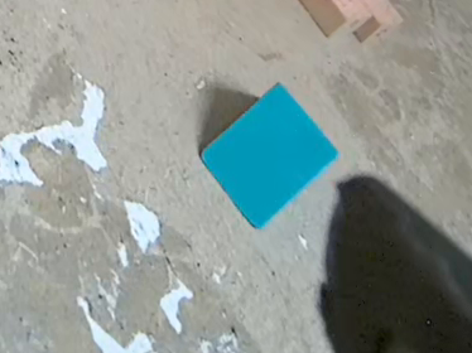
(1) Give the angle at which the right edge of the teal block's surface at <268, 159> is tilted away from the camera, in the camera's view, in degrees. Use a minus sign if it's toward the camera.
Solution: 11
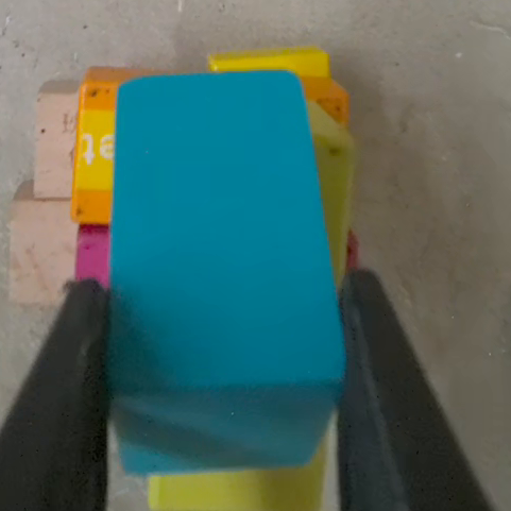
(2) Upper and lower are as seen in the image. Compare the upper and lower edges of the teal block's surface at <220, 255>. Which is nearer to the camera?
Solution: lower
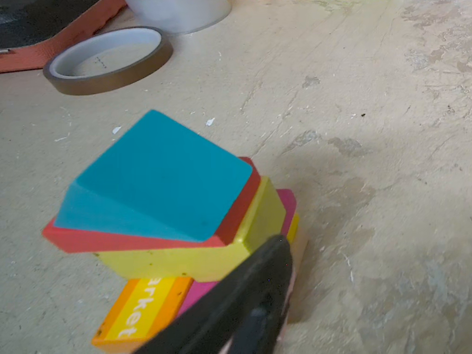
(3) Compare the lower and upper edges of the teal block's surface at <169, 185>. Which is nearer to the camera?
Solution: lower
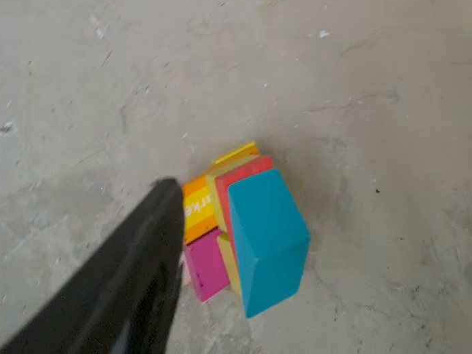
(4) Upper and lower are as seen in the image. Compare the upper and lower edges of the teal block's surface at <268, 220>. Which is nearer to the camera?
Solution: lower
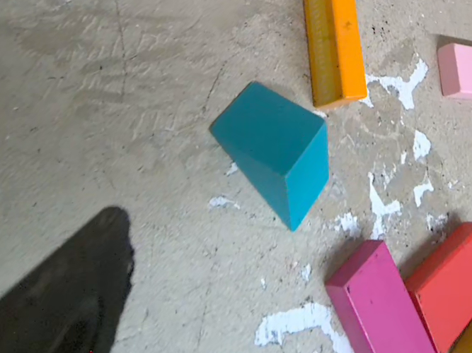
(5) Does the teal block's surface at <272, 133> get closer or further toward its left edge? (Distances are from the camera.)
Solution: further
